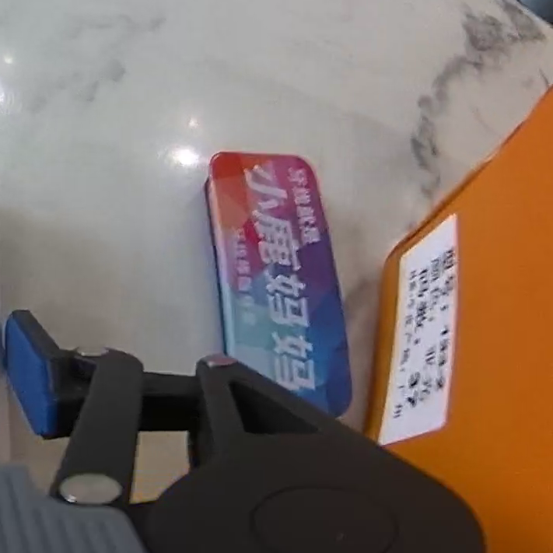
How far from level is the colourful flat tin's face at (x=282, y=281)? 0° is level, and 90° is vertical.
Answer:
1 degree.
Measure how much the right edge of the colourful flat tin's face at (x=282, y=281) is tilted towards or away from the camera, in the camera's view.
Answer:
28 degrees away from the camera.
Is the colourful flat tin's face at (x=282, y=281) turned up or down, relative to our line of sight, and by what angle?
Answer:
23 degrees up.
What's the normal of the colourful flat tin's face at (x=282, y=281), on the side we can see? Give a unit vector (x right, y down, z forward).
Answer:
(0.43, -0.37, -0.83)
